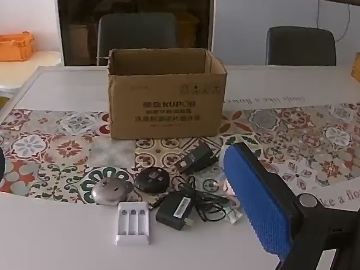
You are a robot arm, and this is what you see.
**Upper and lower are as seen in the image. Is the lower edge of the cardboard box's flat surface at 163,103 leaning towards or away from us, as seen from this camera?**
away from us

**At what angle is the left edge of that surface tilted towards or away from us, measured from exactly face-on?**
8 degrees towards us

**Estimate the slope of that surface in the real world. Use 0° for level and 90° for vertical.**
89 degrees

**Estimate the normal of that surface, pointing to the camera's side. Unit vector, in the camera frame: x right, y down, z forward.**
(0.16, 0.63, -0.76)

